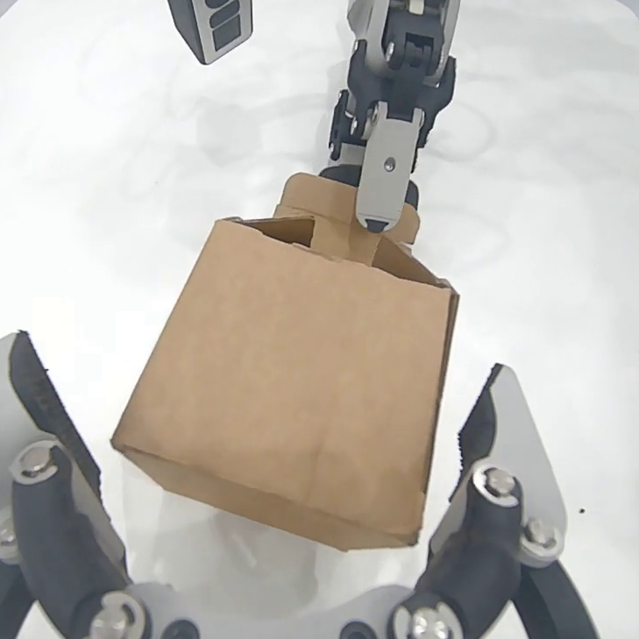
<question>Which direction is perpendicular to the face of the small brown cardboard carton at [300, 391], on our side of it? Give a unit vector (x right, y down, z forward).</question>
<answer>x=0.18, y=-0.53, z=-0.83</answer>
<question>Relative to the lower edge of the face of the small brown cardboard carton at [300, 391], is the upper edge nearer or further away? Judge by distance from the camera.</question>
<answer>Further away.</answer>
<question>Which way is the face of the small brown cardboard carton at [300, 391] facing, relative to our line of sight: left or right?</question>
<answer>Right.</answer>
